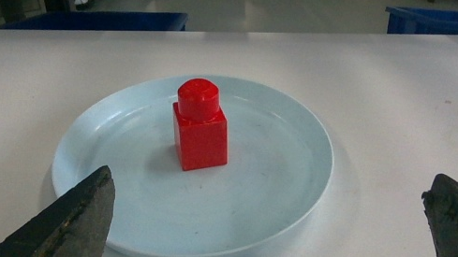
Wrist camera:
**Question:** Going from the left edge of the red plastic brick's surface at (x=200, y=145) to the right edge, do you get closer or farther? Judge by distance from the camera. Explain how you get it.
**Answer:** Normal (right, down, forward): x=0.25, y=0.60, z=-0.76
Result: Farther.

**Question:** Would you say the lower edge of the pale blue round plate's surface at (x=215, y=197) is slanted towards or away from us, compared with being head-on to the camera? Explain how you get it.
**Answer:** Normal (right, down, forward): x=0.01, y=-0.77, z=-0.64
Result: Towards.

